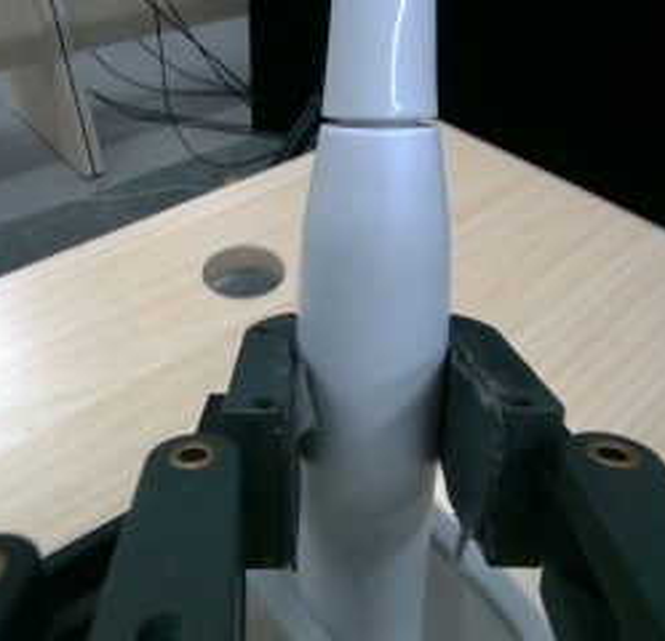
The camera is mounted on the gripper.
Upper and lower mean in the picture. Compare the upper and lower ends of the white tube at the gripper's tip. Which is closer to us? upper
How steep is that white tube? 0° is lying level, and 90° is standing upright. 54°
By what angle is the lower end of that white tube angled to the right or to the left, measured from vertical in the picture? 2° left
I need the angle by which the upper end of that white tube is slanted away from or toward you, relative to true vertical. 35° away
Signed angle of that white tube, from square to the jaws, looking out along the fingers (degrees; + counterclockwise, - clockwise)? 0
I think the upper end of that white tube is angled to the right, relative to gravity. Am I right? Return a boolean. false
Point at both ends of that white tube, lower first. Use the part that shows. (363, 640) and (377, 126)
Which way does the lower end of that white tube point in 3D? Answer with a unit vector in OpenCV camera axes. [-0.02, 0.99, 0.16]
